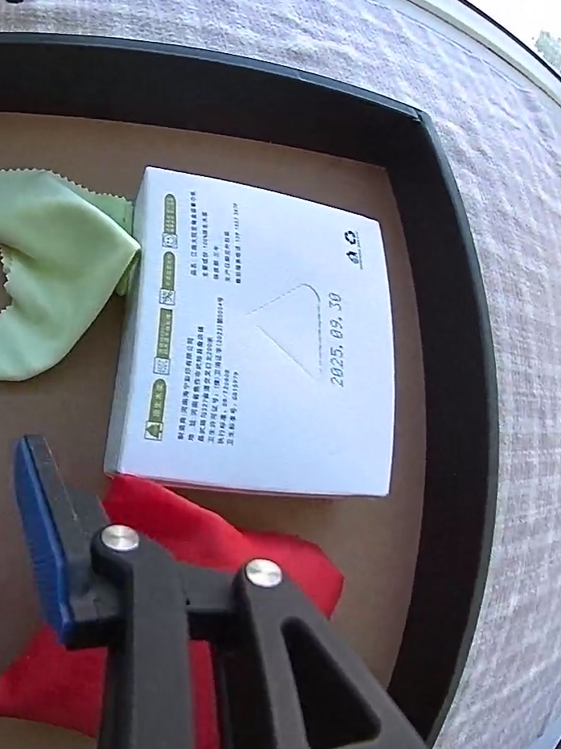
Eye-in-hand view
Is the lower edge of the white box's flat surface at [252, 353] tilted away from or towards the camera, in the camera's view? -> towards the camera
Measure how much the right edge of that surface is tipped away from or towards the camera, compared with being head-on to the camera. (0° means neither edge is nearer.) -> away from the camera by 26°
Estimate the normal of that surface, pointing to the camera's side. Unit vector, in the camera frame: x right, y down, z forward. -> [0.47, -0.19, -0.86]
